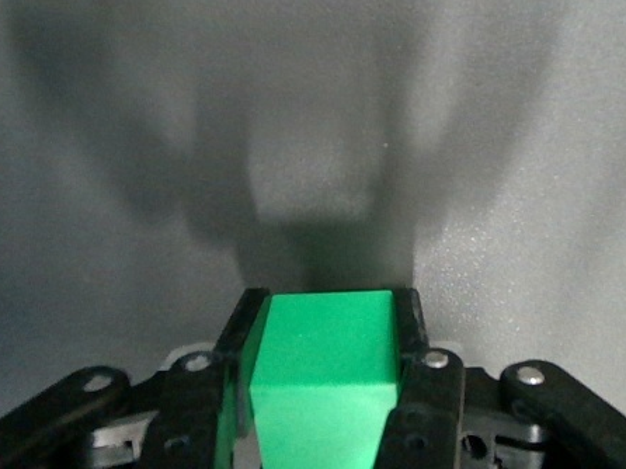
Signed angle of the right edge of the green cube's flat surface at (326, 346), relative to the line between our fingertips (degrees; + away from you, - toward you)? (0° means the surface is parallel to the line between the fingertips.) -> -2
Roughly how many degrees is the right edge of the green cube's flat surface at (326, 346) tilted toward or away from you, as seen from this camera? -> 8 deg toward me
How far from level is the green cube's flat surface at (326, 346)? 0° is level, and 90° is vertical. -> 87 deg
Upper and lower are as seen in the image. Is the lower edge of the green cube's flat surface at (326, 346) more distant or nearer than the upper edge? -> nearer
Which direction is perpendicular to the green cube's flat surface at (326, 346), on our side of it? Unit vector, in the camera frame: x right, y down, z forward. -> [-0.10, -0.83, -0.55]
